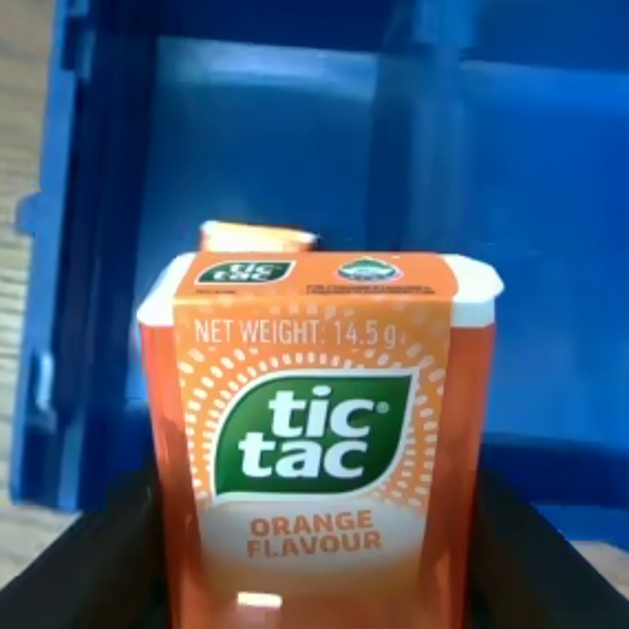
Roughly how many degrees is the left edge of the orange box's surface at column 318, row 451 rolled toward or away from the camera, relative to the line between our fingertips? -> Toward the camera by 3°
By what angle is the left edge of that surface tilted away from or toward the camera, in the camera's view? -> Toward the camera by 1°
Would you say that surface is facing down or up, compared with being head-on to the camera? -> Down
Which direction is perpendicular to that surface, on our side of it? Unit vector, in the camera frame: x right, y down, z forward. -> (0.01, 0.25, -0.97)
